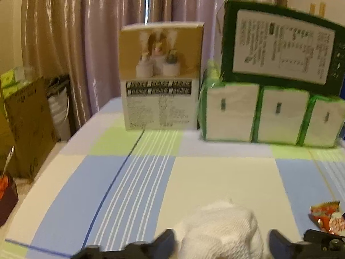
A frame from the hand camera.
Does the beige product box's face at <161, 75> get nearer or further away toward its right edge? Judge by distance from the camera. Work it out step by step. Normal (right, down, forward): x=-0.13, y=0.43, z=-0.89
Result: nearer
